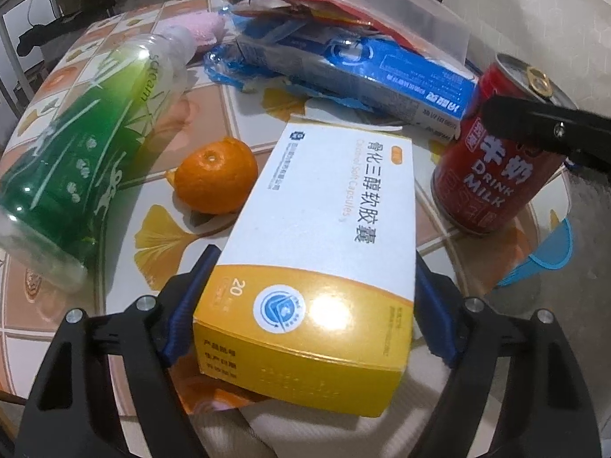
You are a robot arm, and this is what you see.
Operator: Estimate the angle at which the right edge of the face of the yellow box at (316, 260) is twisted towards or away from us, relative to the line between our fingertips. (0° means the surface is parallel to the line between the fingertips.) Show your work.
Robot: Normal (right, down, forward): [-0.02, -0.60, -0.80]
Line between the fingertips: [1.00, 0.00, 0.01]
Result: towards by 2 deg
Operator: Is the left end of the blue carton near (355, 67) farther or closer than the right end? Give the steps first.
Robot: Ends: left (237, 34); right (466, 115)
Axis, right to left (right, down, forward): [-0.88, -0.45, 0.15]
Result: farther
